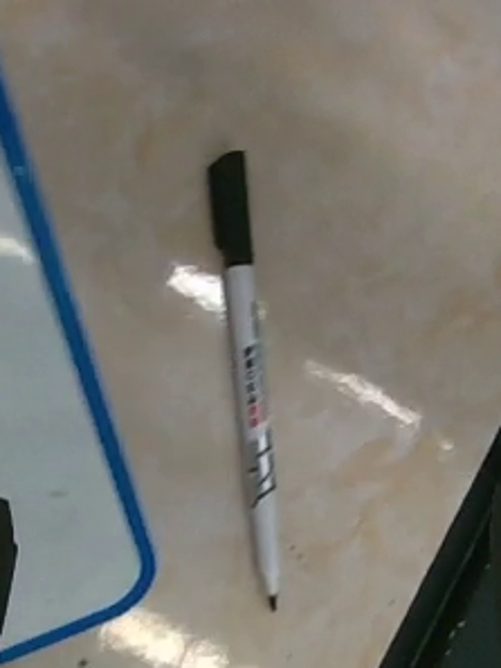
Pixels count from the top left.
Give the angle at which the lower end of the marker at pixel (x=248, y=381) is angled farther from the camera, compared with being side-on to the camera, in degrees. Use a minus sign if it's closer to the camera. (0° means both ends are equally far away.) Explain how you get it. Ends: lower (x=273, y=608); upper (x=224, y=152)
Axis, upper to lower (right, down, forward): (0.11, 0.99, -0.08)
Result: -2
